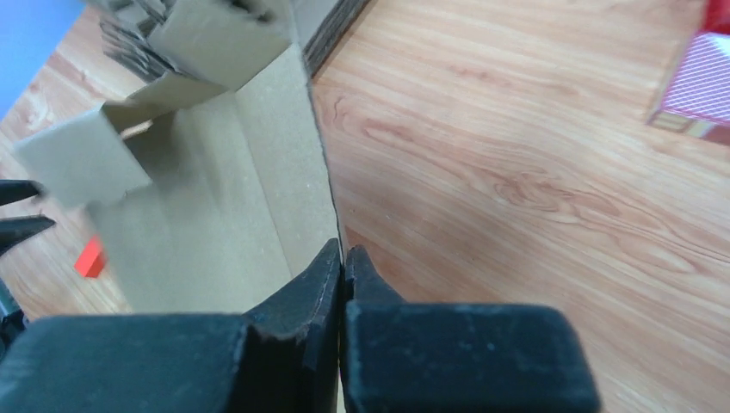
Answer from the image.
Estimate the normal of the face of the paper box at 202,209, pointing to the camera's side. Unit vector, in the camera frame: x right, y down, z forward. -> [-0.25, 0.36, -0.90]
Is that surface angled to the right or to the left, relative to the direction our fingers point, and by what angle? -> 16° to the left.
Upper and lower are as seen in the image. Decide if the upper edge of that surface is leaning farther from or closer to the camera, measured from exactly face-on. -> Closer to the camera.
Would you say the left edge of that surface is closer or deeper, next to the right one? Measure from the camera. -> Deeper.
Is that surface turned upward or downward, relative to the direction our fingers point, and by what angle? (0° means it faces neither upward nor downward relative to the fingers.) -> 29° upward.
